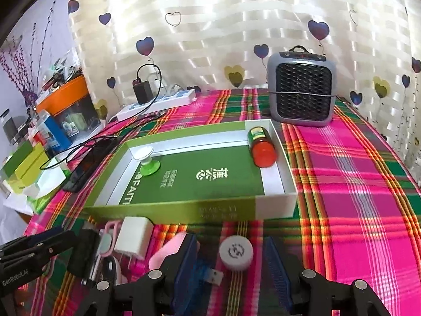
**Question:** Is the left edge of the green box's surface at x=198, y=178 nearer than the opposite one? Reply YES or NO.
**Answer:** NO

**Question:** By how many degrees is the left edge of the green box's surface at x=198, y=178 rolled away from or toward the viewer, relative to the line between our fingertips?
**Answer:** away from the viewer by 7°

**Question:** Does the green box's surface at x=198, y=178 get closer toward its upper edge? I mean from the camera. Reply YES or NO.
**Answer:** NO

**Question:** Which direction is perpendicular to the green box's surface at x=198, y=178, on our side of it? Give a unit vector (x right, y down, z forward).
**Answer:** [-0.18, -0.79, -0.59]

